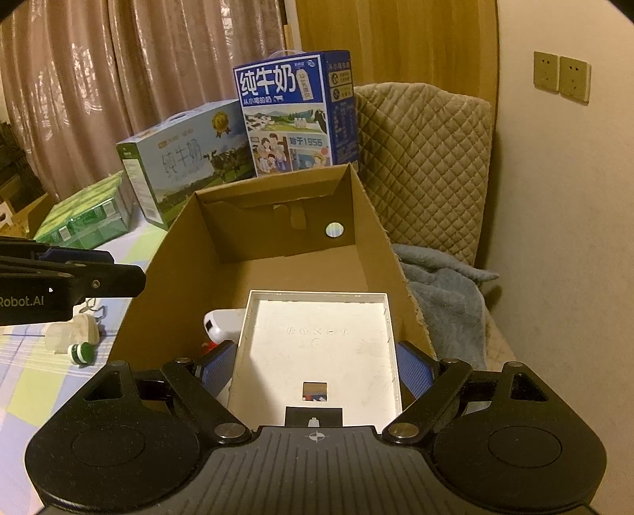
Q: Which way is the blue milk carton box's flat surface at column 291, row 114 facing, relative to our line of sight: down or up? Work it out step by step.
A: Normal (right, down, forward): x=-0.56, y=0.57, z=-0.60
Result: Down
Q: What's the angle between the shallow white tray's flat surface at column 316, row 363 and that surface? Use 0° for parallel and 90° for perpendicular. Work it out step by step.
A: Normal (right, down, forward): x=-0.01, y=-0.71, z=-0.70
Other normal: x=-0.56, y=0.57, z=-0.60
Result: 89 degrees
